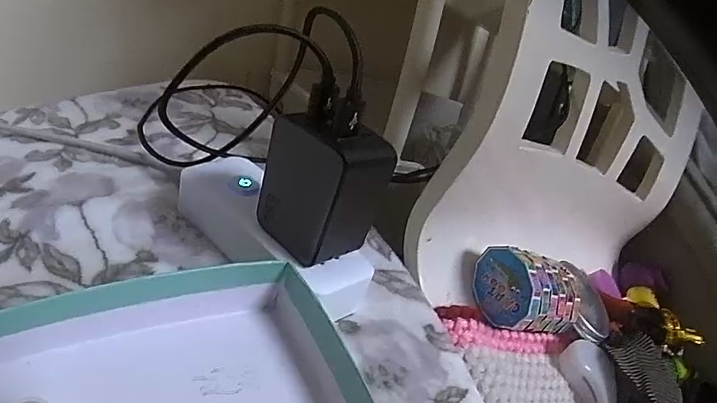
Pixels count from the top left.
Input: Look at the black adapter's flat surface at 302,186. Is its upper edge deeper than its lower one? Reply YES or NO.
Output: NO
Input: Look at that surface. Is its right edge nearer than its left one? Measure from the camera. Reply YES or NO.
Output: YES
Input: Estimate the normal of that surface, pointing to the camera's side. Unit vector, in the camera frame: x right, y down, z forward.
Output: [-0.62, 0.22, -0.76]
